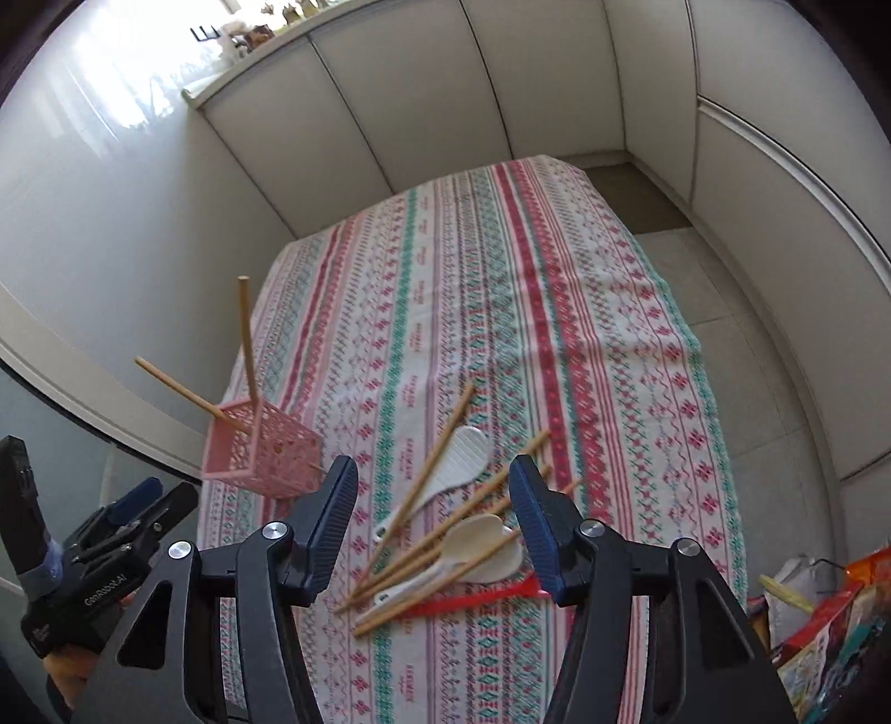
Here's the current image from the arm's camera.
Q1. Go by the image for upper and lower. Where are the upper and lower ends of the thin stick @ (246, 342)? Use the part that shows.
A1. (242, 275) and (256, 409)

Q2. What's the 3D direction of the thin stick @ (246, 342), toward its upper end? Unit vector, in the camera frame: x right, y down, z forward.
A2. [0.18, -0.86, -0.48]

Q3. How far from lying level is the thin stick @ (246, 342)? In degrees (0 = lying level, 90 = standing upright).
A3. 50°

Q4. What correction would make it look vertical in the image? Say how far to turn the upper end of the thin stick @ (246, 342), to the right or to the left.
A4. Turn it right by 6°

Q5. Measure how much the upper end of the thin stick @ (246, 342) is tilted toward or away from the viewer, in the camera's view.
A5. Toward by 28°

